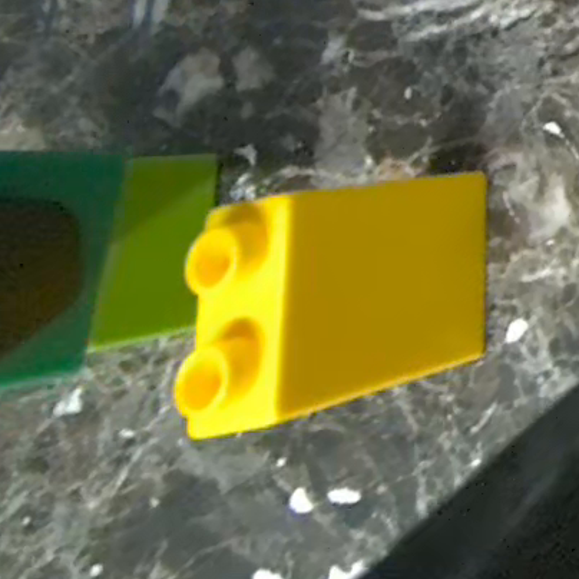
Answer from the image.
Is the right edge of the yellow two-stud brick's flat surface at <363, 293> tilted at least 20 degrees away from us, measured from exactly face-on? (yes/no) Yes
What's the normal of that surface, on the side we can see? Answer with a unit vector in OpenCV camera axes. (0.64, -0.03, -0.76)
